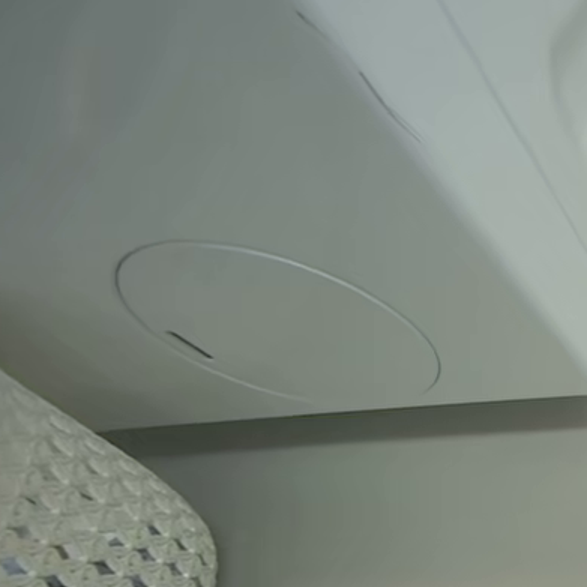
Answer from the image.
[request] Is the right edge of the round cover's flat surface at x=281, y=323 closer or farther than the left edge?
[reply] closer
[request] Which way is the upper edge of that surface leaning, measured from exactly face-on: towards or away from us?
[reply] towards us
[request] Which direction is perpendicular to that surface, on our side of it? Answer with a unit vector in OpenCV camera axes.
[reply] [-0.28, 0.80, -0.53]
